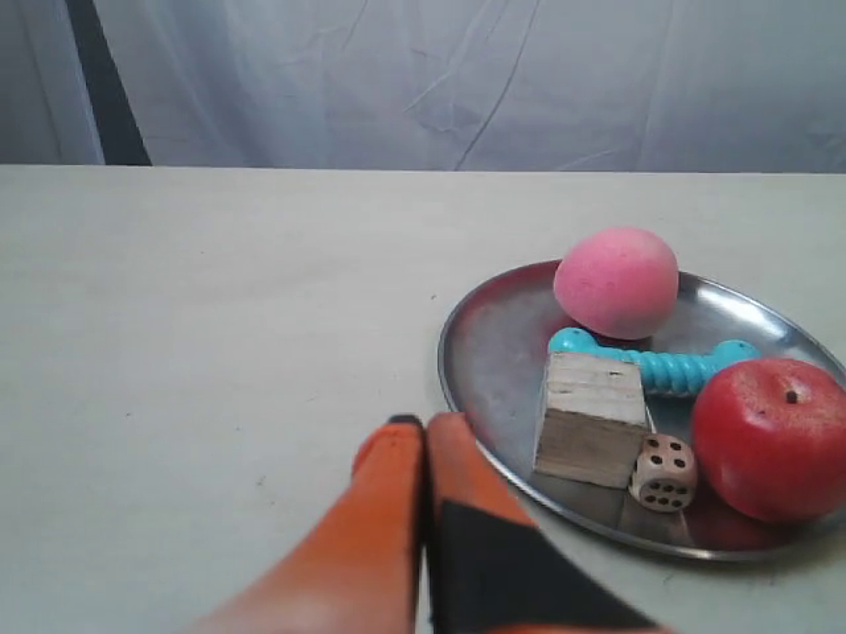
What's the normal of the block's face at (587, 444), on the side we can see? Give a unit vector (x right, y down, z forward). x=-0.24, y=0.55, z=-0.80
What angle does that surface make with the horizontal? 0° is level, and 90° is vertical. 89 deg
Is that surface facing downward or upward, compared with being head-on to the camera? downward
